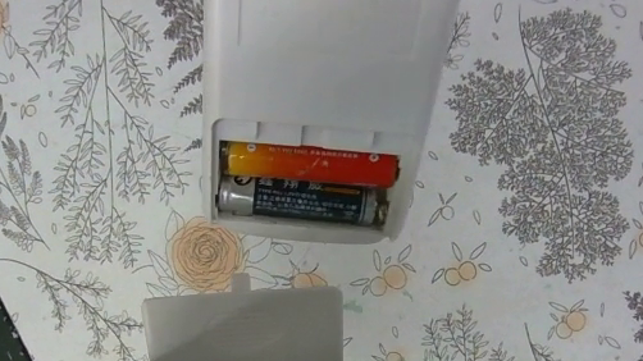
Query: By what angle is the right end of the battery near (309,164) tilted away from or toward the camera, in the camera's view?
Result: away from the camera by 7 deg
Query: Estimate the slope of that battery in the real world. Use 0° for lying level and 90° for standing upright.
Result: 6 deg
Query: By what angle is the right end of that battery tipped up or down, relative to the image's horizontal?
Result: down by 6 deg
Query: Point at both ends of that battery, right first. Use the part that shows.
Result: (397,174) and (222,155)
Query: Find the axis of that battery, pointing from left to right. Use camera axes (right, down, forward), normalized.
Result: x=0.98, y=0.11, z=0.15
